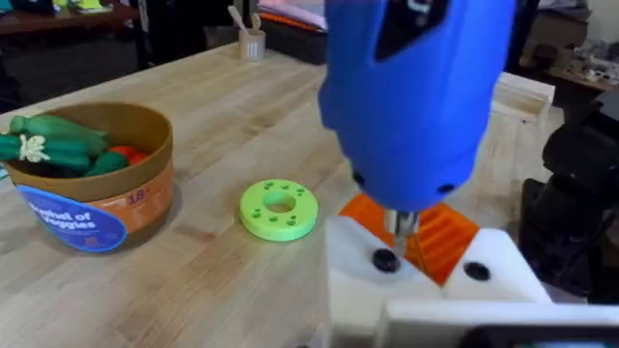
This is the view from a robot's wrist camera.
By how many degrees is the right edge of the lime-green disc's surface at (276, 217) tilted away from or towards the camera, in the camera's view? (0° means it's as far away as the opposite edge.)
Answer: 3 deg away from the camera.
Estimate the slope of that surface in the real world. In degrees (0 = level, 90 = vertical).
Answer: 1 deg.
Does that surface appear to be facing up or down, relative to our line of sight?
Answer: Up.
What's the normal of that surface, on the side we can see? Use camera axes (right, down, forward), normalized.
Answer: [0.10, -0.81, -0.58]
